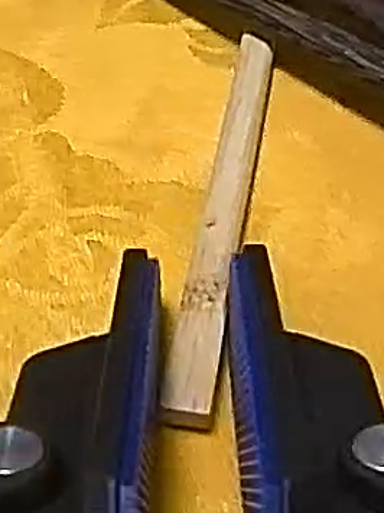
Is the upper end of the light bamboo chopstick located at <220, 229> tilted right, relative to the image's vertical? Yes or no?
yes
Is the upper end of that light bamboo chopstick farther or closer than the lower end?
farther
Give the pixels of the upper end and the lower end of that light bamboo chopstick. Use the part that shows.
<261, 33> and <177, 425>
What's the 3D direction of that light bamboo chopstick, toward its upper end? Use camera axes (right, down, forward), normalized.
[0.19, -0.80, 0.57]
